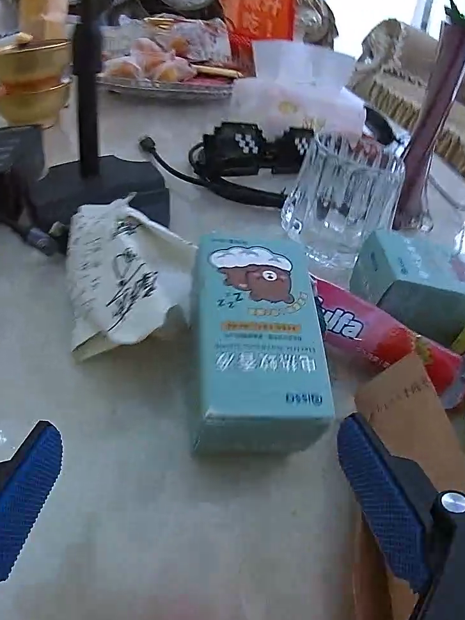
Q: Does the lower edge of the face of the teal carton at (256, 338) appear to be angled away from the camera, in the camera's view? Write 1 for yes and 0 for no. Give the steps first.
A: Normal (right, down, forward): x=0.20, y=-0.56, z=-0.81
Result: 0
